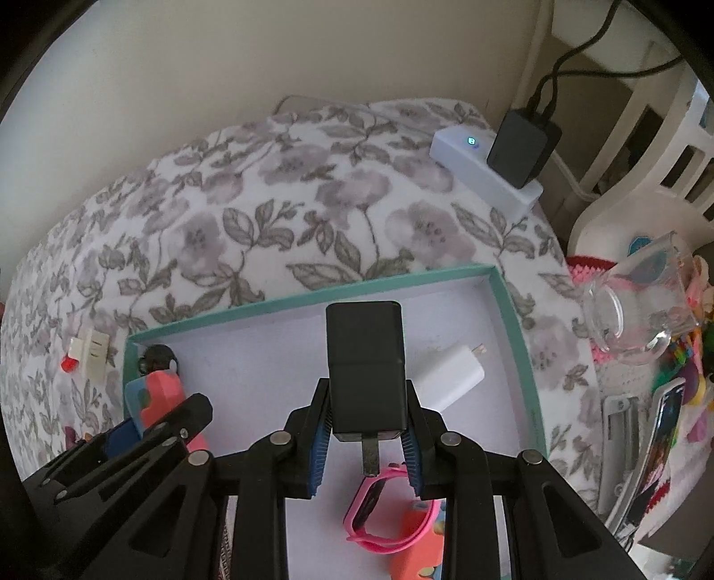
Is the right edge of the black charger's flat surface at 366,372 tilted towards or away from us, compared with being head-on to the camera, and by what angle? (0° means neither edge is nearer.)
Away from us by 7°.
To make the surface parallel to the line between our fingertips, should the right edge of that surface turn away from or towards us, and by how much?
Turn it towards us by 6°.
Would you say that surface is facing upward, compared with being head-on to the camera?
Yes.
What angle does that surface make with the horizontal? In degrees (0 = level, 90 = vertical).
9°.
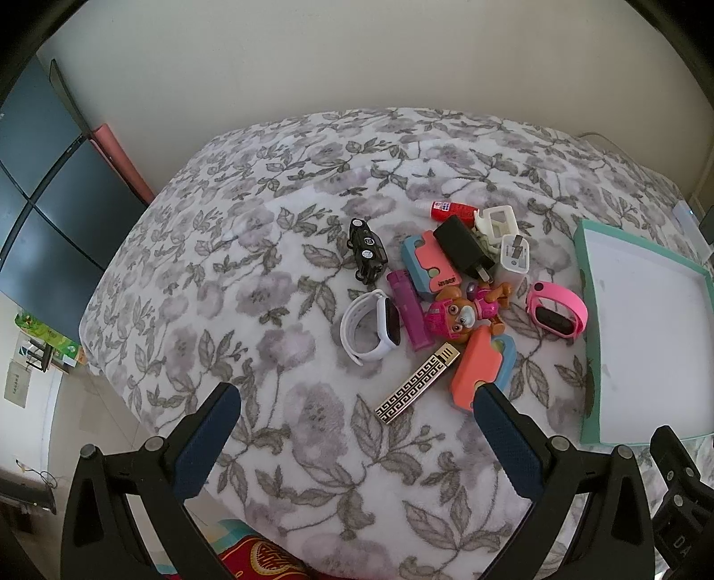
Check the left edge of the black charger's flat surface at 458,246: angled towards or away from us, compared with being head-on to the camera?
Away from us.
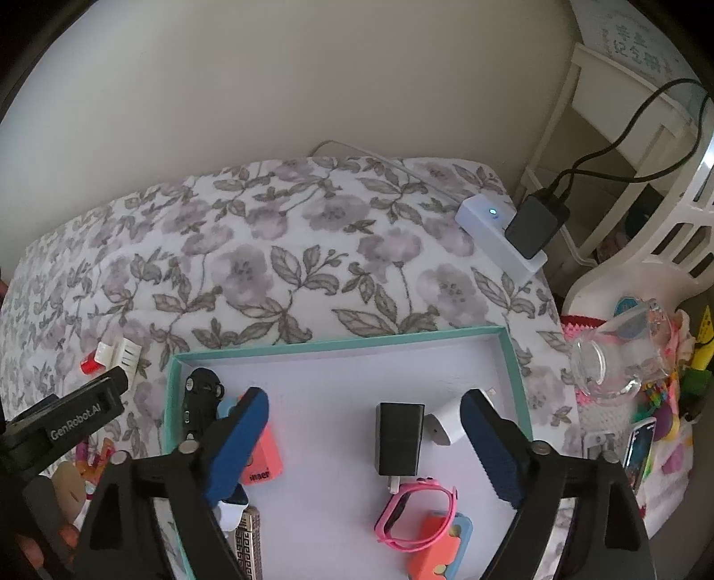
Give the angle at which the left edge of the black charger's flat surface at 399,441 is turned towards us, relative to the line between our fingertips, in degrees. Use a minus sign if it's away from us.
1
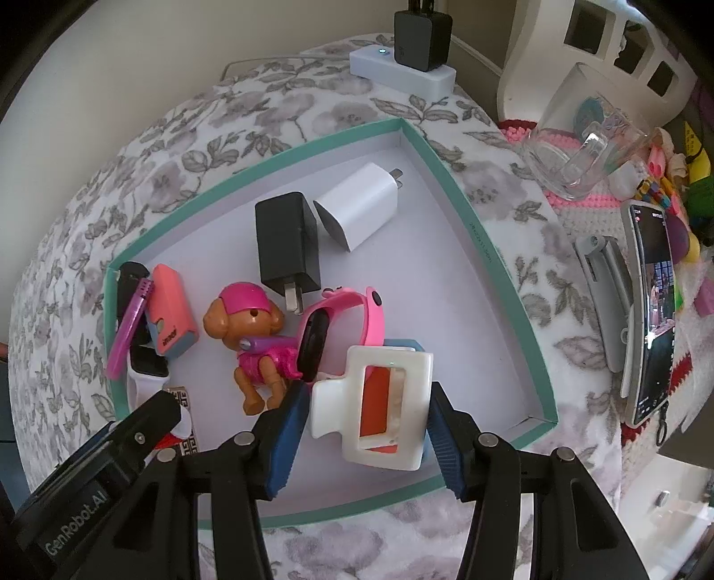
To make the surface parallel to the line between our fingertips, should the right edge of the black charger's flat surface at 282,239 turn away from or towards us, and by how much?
Turn it away from us by 4°.
